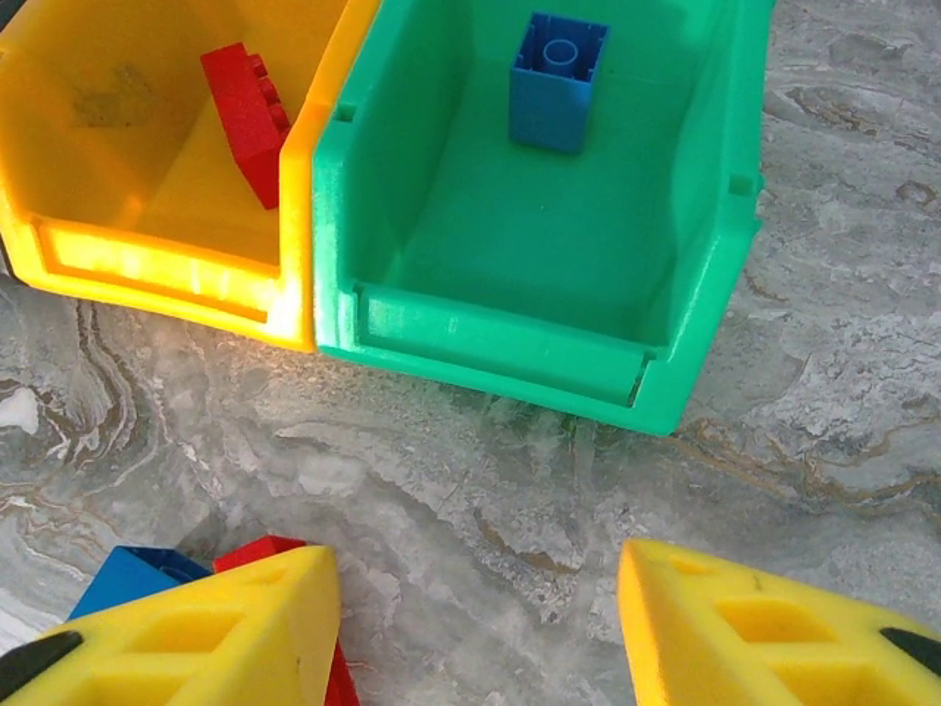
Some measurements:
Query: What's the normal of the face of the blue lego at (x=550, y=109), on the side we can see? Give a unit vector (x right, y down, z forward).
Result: x=-0.27, y=0.92, z=-0.30
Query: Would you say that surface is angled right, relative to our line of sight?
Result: No.
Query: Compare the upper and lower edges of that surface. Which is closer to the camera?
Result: Upper.
